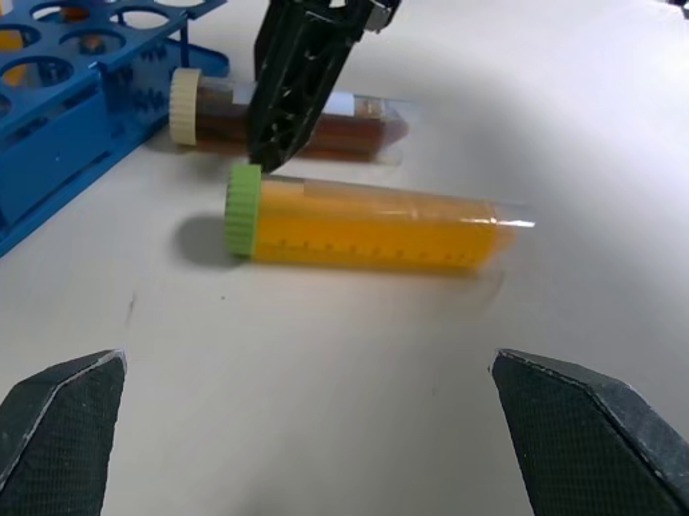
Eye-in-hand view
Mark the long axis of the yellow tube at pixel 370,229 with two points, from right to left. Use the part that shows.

527,244 and 225,216

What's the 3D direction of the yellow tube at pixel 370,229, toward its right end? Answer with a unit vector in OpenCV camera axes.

(0.98, 0.09, 0.19)

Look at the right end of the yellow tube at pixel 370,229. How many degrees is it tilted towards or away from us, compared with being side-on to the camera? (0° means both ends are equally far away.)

Away from us by 14 degrees

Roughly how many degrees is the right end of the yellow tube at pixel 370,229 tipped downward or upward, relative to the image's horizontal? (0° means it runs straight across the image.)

Downward by 5 degrees

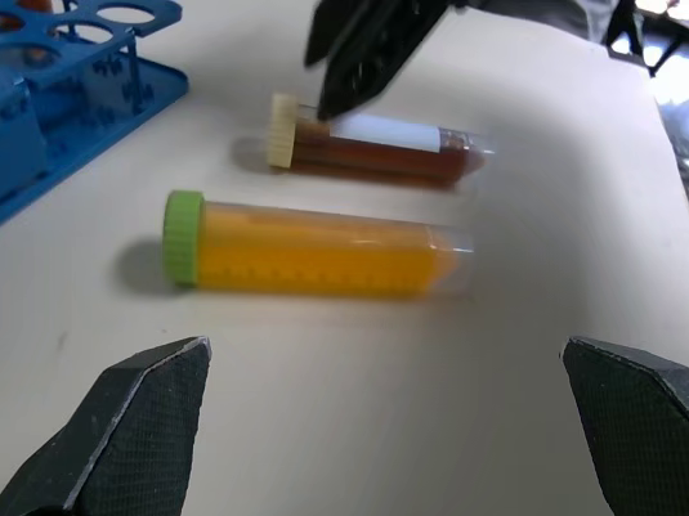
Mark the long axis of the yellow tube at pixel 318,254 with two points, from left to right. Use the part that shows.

163,245 and 469,264

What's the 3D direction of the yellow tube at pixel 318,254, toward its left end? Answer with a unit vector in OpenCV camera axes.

(-0.98, -0.06, -0.20)

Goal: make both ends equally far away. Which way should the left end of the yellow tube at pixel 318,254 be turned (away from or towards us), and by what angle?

Turn it away from us by 9 degrees

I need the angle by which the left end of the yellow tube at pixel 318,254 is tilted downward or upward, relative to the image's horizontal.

Upward by 4 degrees

